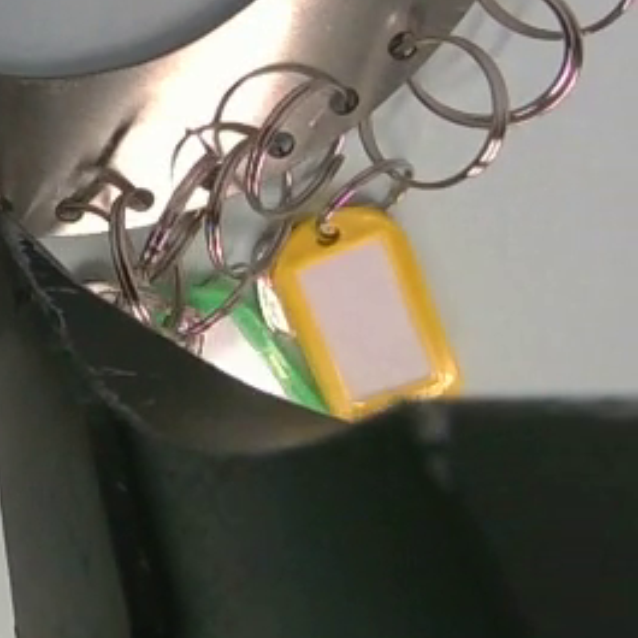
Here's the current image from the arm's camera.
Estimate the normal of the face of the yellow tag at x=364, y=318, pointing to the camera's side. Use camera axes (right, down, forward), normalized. [0.40, 0.45, -0.80]
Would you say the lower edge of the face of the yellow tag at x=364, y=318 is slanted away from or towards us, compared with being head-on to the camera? away from us
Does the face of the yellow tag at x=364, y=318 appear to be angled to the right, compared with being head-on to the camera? yes
